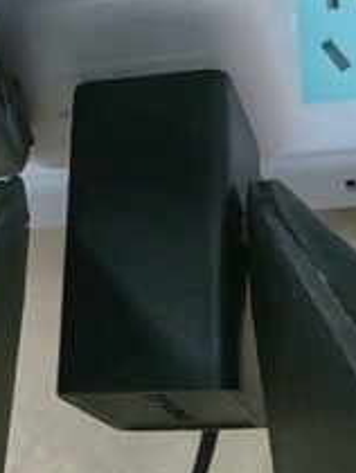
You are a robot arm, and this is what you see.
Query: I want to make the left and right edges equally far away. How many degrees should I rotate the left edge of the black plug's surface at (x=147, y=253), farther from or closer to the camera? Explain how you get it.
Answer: Normal (right, down, forward): x=-0.21, y=-0.28, z=-0.94
Result: turn it 14 degrees closer to the camera
